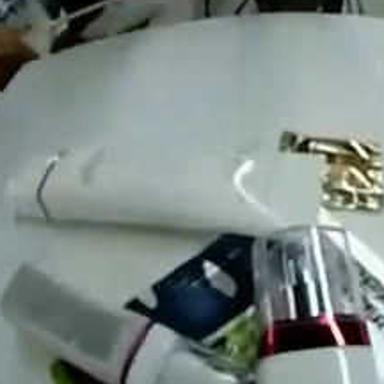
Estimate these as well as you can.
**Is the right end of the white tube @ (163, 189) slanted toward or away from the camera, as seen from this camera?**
Toward.

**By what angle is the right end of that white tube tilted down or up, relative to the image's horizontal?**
2° down.

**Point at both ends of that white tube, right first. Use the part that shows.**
(320, 201) and (9, 190)

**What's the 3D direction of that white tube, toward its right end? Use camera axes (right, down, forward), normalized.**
[0.97, 0.07, -0.24]

